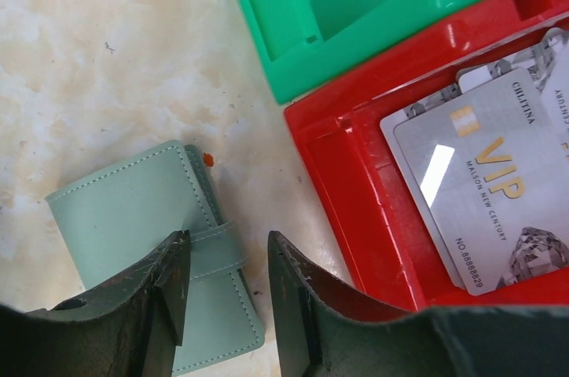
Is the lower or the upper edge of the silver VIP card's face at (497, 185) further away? lower
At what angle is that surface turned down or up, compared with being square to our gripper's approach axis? up by 40°
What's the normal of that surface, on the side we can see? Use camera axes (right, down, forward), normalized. [-0.05, 0.17, -0.98]
